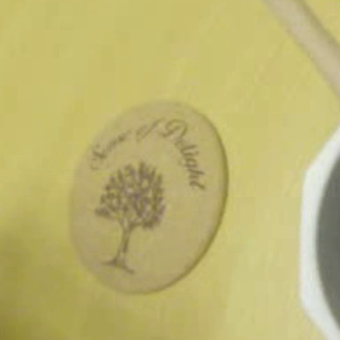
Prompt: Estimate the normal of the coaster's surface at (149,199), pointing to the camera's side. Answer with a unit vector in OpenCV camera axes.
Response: (-0.59, -0.31, -0.74)

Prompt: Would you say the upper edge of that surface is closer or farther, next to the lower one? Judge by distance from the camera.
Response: Farther

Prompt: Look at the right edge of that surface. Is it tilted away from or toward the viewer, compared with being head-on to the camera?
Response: Toward the viewer

